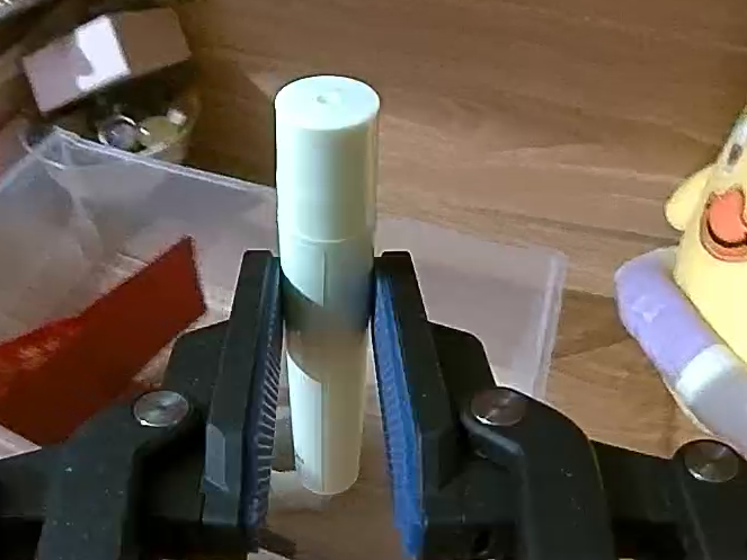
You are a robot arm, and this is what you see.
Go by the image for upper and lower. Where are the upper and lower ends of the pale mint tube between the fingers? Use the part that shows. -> (329, 77) and (326, 494)
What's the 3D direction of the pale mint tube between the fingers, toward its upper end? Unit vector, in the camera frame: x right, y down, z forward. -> (0.04, -0.80, -0.60)
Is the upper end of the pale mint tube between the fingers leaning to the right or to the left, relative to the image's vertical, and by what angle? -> 0 degrees
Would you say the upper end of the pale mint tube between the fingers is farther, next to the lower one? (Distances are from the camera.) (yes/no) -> no
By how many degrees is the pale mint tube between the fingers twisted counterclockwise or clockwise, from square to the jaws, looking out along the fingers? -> 0 degrees
